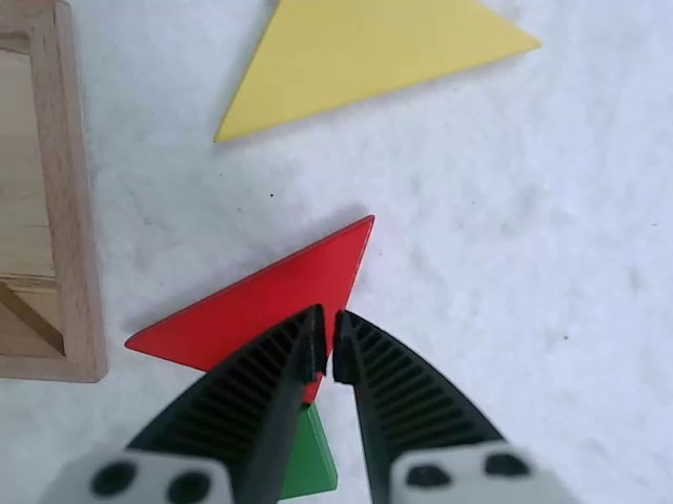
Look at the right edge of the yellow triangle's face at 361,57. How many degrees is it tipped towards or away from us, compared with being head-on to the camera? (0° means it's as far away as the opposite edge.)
0°.
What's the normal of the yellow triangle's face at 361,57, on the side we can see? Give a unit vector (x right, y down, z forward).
[-0.05, 0.30, -0.95]
